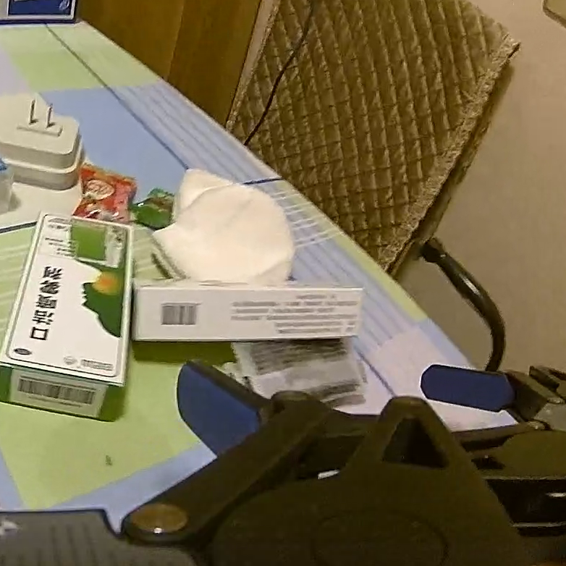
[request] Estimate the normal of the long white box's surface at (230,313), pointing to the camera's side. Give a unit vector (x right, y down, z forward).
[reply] x=0.39, y=-0.05, z=-0.92
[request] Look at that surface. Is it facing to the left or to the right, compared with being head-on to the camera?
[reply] Right
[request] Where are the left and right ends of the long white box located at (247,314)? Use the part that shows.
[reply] (132,311) and (361,314)
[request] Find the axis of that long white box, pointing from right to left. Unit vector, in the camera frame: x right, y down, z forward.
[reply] x=-0.93, y=-0.03, z=-0.38
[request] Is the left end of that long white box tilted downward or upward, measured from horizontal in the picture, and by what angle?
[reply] 1° up
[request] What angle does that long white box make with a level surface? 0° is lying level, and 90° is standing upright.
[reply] 7°
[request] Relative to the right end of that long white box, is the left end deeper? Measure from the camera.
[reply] No
